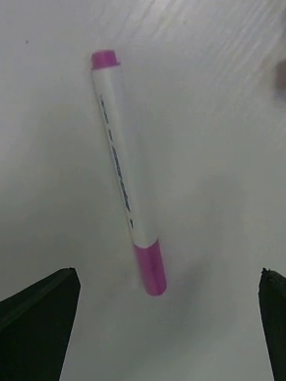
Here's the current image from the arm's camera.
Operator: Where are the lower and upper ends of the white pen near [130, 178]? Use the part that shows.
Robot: [158, 295] and [100, 51]
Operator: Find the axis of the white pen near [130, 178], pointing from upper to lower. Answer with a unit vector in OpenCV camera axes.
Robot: x=0.21, y=0.93, z=0.29
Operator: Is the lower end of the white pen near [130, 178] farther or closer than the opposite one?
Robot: farther
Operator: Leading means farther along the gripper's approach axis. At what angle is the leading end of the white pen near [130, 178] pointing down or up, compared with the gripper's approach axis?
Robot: up by 64°
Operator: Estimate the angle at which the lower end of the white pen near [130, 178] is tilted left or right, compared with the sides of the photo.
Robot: right by 13°
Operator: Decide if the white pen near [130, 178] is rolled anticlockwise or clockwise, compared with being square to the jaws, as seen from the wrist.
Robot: anticlockwise
